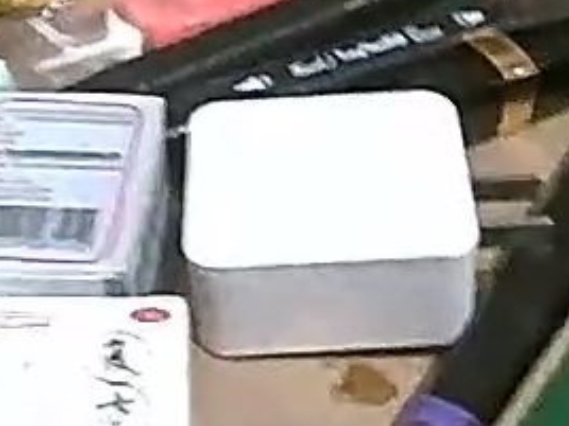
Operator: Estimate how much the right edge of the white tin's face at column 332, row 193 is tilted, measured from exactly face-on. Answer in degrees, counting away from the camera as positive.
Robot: 2
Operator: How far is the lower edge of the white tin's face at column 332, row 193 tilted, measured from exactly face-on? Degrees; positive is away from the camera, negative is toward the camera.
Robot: -46
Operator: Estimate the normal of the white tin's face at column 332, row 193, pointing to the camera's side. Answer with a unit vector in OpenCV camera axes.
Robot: [-0.01, -0.71, -0.70]
